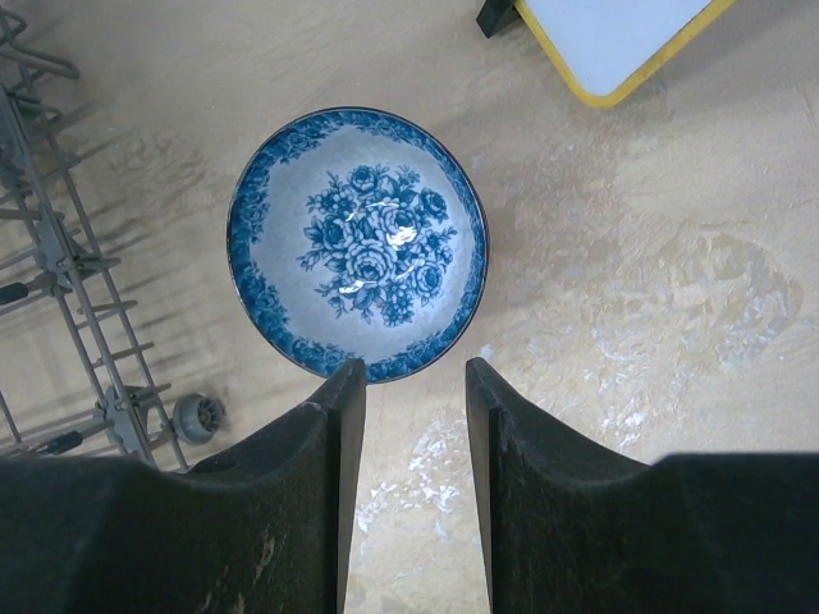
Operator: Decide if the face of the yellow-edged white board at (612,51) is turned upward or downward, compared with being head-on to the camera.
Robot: Down
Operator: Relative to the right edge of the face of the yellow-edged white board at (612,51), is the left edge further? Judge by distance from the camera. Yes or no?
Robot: Yes
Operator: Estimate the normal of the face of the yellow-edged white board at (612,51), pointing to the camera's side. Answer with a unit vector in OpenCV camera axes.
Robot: [-0.81, 0.47, -0.36]
